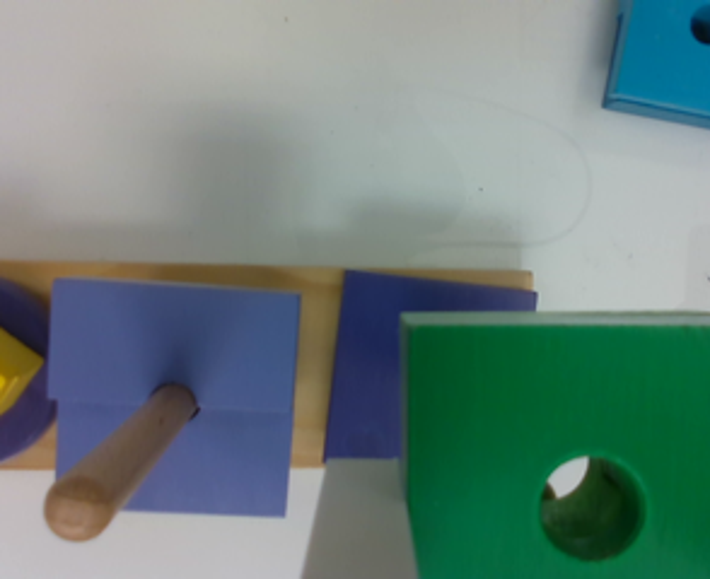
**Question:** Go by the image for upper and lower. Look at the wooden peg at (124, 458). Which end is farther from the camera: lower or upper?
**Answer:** Upper.

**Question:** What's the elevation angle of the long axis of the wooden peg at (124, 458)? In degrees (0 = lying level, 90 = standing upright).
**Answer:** 86°.

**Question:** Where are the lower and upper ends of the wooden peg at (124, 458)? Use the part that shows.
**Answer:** (56, 533) and (187, 389)

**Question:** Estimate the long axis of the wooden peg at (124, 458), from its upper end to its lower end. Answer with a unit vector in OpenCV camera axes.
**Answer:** [0.01, 0.10, -1.00]

